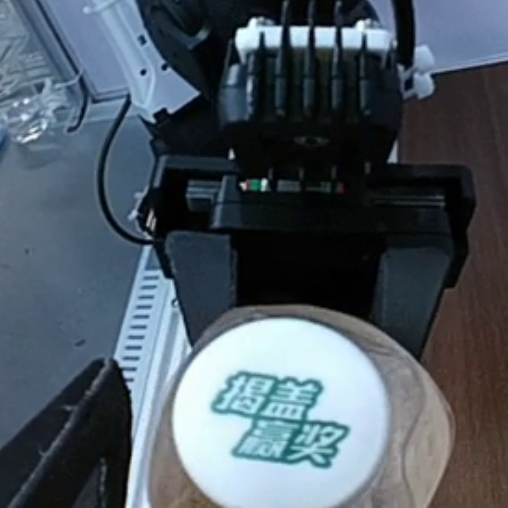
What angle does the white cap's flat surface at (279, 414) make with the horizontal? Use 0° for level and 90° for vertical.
16 degrees

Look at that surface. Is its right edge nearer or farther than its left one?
nearer

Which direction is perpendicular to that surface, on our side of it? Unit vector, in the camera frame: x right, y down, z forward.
[-0.17, -0.37, -0.91]

